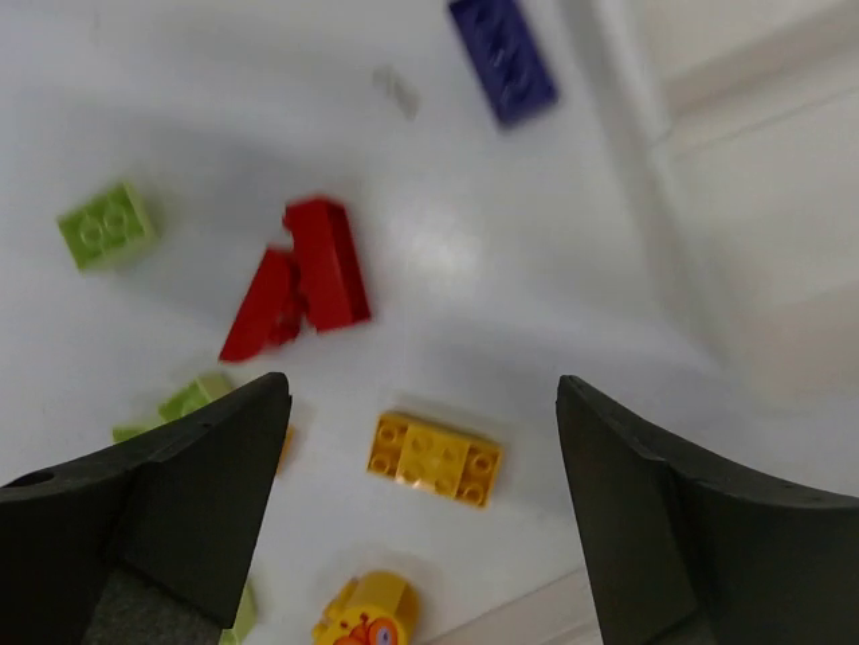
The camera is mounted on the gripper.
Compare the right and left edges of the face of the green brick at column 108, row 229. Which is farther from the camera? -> left
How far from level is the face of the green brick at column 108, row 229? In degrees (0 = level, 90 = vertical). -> 4 degrees
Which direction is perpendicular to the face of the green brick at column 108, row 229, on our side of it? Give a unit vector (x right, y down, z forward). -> (-0.12, 0.10, -0.99)
